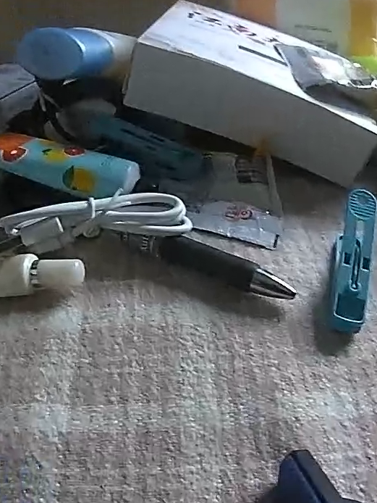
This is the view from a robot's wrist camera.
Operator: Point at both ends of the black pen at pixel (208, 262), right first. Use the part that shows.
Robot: (296, 294) and (119, 232)
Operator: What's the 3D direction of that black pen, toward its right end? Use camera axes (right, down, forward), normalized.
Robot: [0.89, 0.30, -0.33]
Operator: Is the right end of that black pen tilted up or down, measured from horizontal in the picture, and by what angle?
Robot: 19° down
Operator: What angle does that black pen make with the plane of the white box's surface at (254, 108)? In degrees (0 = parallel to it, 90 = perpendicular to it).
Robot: 17°
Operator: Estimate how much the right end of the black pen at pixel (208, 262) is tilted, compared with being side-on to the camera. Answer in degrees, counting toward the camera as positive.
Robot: 17
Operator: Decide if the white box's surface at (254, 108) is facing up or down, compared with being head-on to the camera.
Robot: down
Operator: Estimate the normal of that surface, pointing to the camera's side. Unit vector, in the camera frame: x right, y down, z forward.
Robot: [-0.17, 0.62, -0.77]
